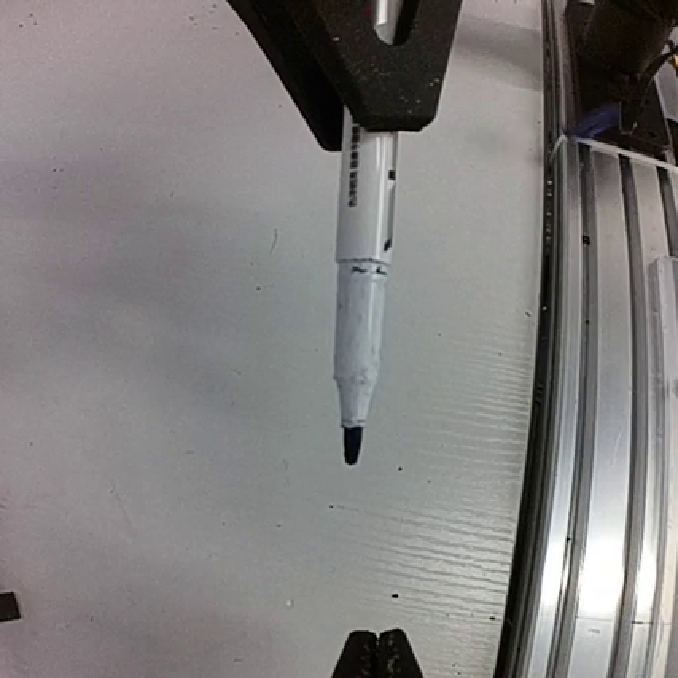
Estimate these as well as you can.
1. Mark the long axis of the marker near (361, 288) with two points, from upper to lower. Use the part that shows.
(372, 112) and (351, 464)
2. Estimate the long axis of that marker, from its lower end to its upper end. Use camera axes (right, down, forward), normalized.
(0.05, -1.00, -0.06)
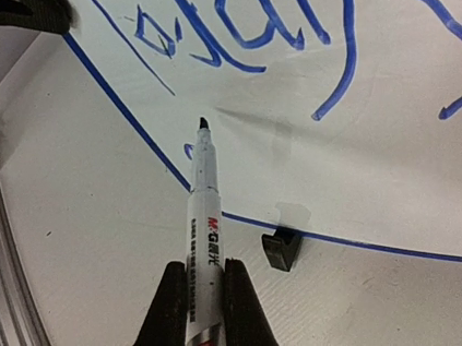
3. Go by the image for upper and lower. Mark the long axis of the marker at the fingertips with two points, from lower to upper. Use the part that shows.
(204, 345) and (204, 118)
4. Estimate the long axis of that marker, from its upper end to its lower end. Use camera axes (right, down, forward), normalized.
(0.05, 0.76, -0.65)
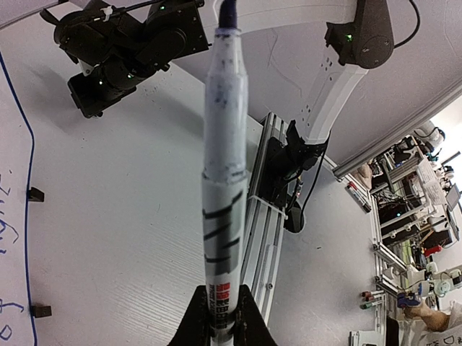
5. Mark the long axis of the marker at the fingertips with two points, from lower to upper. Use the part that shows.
(219, 345) and (227, 0)
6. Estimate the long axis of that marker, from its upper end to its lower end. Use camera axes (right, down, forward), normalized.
(-0.03, 0.95, 0.30)
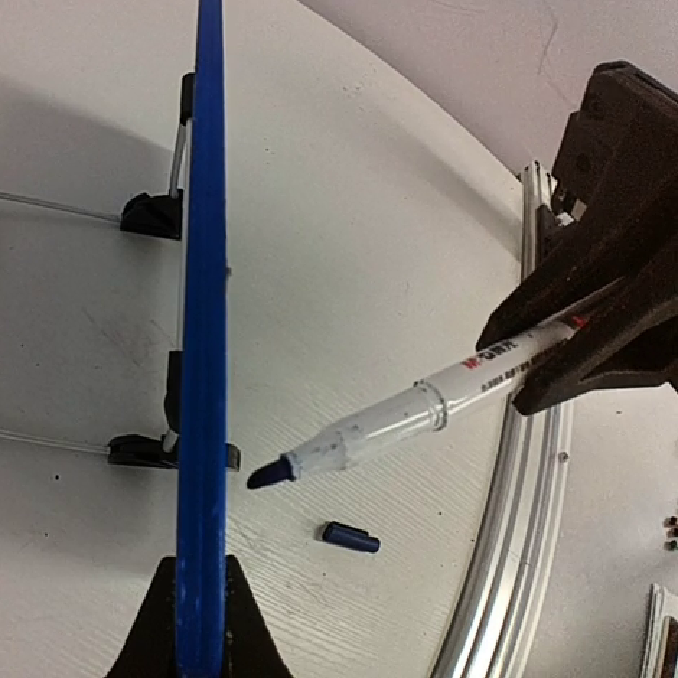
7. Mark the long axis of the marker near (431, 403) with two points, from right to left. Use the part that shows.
(605, 300) and (249, 488)
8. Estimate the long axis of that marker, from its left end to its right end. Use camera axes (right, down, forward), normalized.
(0.83, -0.31, 0.47)
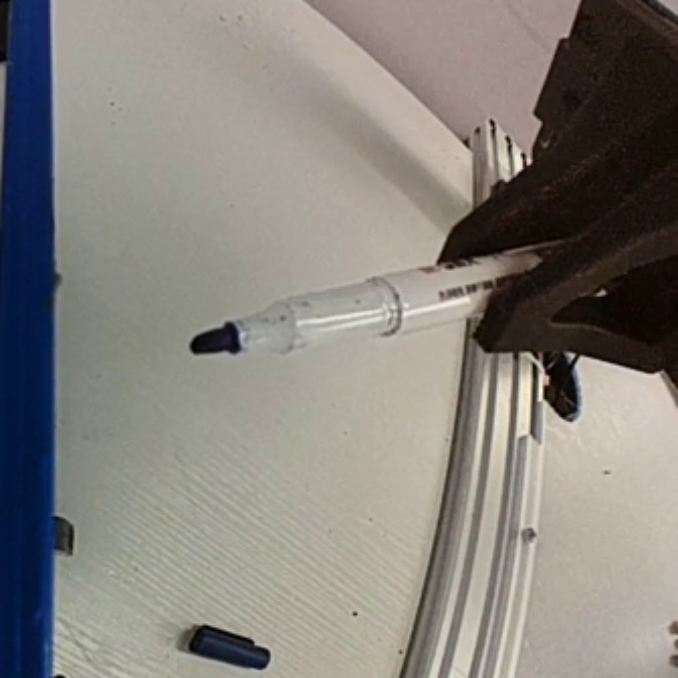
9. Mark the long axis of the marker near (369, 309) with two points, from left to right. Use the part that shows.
(191, 351) and (548, 264)
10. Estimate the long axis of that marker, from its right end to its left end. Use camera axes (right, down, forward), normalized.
(-0.79, 0.20, -0.58)
